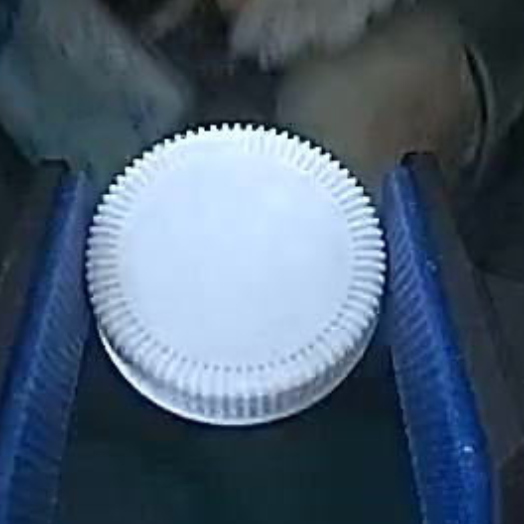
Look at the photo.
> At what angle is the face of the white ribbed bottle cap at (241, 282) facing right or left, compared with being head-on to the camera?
1° left
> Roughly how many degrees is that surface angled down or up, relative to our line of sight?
17° up
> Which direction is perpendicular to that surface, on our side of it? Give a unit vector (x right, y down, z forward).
(0.01, -0.30, -0.95)
